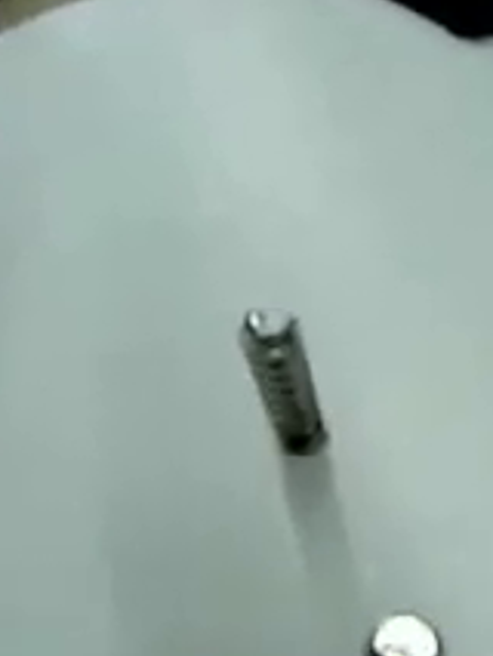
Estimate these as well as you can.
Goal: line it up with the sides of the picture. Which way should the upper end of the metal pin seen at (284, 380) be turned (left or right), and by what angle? turn it right by 18°
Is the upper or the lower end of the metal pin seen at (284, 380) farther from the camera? lower
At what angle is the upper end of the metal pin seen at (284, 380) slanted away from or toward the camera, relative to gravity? away by 1°
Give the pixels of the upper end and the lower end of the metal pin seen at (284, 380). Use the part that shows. (261, 307) and (308, 453)
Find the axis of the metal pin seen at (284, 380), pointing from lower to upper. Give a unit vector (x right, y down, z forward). [-0.23, -0.64, -0.73]
